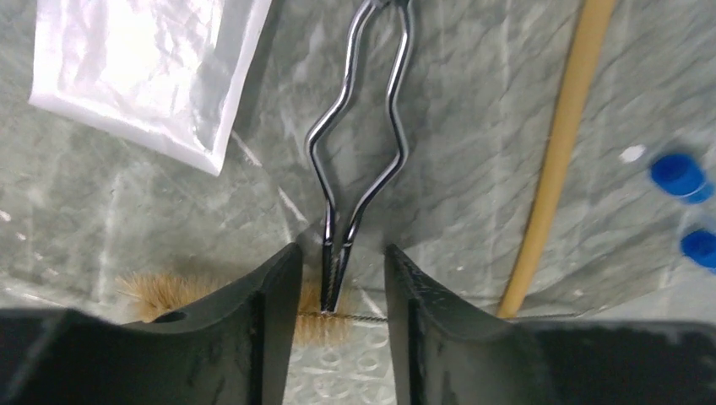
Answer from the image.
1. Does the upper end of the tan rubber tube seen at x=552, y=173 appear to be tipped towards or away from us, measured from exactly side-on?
Towards us.
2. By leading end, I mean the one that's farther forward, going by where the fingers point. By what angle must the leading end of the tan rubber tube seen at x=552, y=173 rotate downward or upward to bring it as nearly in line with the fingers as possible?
Turn it 71 degrees downward.
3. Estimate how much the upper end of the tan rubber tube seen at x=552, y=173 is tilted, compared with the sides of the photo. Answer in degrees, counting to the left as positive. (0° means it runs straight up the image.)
-15
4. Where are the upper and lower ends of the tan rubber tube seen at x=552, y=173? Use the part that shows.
x=599, y=0 and x=510, y=321
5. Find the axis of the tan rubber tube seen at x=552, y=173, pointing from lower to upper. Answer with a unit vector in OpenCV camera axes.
[-0.03, -0.85, -0.53]
